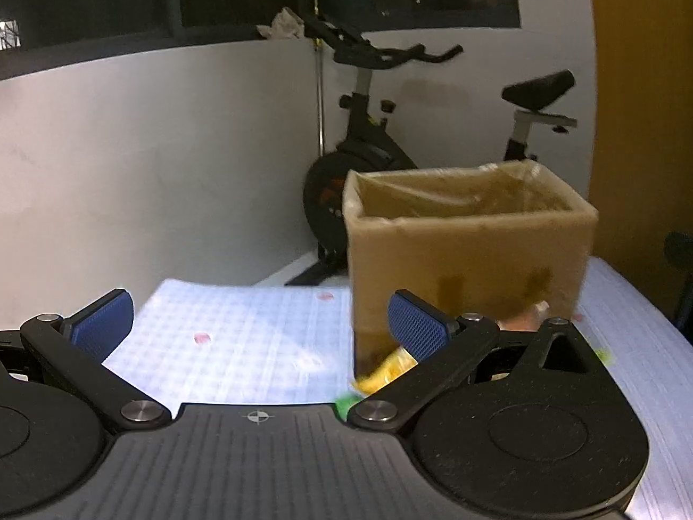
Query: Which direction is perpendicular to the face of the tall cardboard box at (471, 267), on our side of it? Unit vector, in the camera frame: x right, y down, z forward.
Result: [-0.05, 0.49, -0.87]
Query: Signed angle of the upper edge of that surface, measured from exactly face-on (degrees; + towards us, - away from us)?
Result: 32
